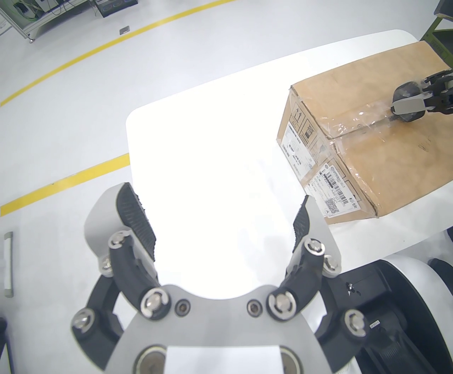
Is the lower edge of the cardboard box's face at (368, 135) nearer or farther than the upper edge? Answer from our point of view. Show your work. Normal (right, down, forward): [-0.11, -0.27, -0.96]
Result: nearer
